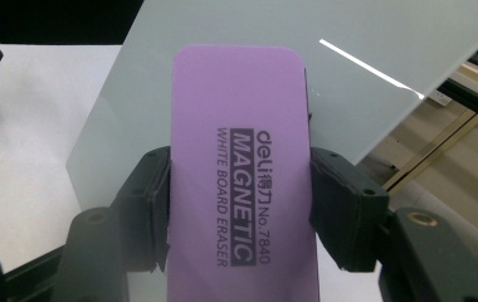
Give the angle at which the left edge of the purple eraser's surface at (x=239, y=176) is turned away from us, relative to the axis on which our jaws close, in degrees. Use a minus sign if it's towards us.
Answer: 0
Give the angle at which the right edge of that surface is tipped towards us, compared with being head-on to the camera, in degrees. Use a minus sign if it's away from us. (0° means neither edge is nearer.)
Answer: -6
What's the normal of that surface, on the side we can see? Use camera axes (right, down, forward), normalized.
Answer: [0.10, -0.16, -0.98]
